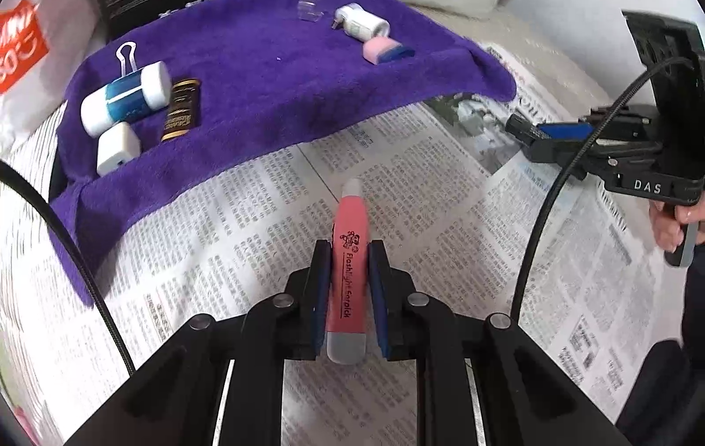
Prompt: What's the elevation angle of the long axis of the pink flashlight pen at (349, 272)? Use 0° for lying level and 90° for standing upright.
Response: 4 degrees

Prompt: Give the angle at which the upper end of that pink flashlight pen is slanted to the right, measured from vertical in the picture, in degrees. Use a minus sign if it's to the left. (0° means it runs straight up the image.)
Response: 4

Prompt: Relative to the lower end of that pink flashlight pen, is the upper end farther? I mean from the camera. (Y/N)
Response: Y

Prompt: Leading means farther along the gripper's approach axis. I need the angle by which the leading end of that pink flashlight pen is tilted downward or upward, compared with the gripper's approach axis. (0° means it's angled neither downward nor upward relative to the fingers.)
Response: Up by 46 degrees

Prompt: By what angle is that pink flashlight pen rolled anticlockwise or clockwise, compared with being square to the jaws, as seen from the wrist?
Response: Clockwise by 5 degrees

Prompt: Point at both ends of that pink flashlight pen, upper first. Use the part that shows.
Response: (354, 179) and (343, 364)

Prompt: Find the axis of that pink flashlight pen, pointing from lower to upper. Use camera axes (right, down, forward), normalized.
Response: x=0.06, y=-0.94, z=0.34

